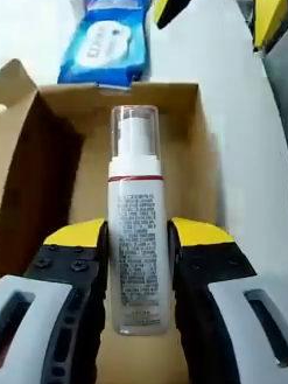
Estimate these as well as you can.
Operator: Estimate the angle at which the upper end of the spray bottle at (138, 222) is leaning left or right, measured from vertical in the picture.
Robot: 2° left
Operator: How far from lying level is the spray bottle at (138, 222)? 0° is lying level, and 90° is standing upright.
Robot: 9°
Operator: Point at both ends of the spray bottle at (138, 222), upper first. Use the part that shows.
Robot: (135, 106) and (142, 335)
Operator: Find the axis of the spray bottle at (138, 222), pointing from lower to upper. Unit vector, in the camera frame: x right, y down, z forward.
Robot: x=-0.03, y=-0.98, z=0.18
